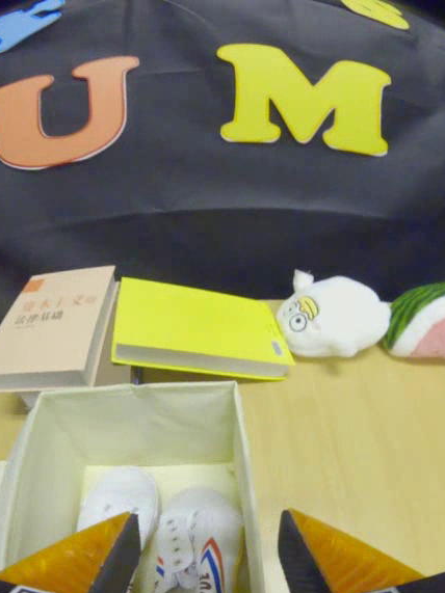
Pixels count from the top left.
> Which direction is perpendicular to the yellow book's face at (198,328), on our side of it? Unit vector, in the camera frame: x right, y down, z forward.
[0.37, -0.80, -0.47]
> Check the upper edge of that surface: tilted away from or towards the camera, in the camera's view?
away
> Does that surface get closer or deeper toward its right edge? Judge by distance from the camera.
deeper
